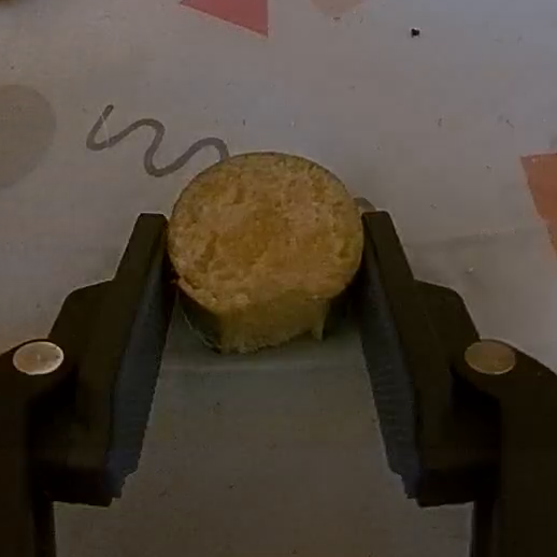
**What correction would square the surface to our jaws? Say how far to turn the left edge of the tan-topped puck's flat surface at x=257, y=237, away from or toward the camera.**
Turn it toward the camera by 2 degrees.

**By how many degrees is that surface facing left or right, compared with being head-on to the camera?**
Left by 3 degrees.

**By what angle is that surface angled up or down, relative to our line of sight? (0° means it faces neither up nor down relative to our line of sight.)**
Up by 23 degrees.

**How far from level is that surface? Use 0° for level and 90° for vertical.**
5 degrees.

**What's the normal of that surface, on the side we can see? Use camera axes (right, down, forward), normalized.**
(-0.01, -0.33, -0.94)

